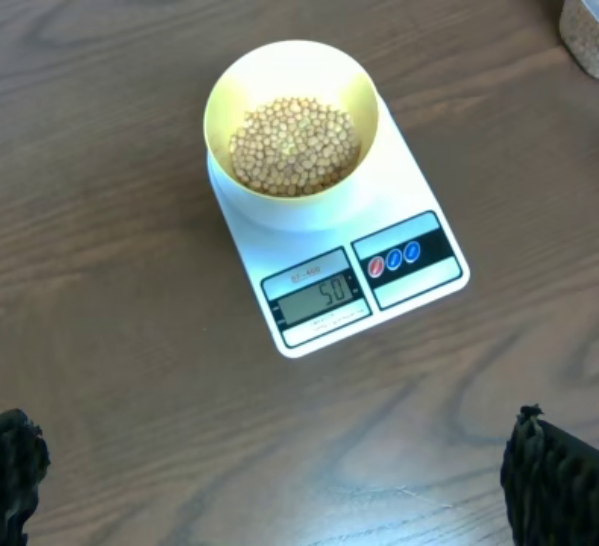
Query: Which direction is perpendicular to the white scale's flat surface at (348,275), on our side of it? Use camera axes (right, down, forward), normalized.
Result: (0.00, -0.16, -0.99)
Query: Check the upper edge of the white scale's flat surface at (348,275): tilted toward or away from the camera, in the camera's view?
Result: Away from the camera
